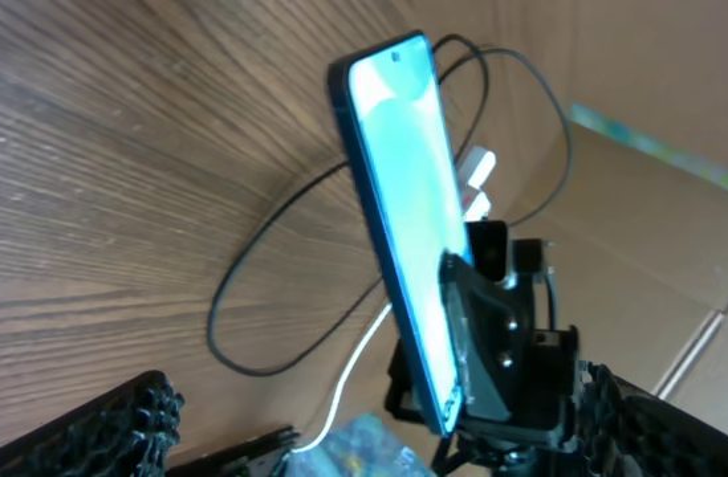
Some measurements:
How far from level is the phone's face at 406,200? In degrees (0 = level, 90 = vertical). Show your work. Normal (right, down, forward): x=0.85, y=-0.01, z=-0.53
Up: x=0.74, y=0.51, z=-0.44
Result: 31°.
